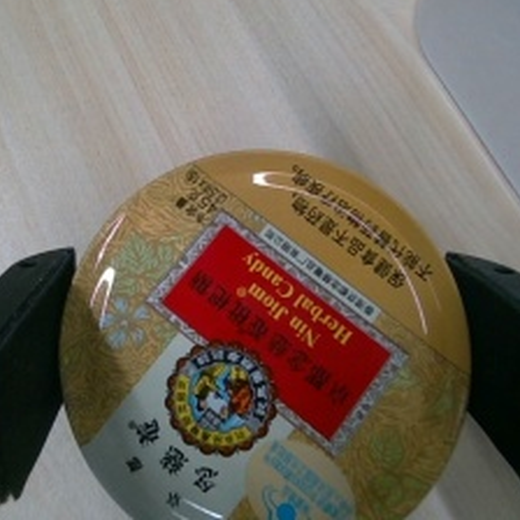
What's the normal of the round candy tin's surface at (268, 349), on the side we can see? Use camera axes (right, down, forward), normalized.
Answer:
[0.08, -0.10, -0.99]
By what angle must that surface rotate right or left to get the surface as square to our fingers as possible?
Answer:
Turn it 2 deg right.
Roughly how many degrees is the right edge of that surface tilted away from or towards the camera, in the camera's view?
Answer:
5 deg away from the camera.
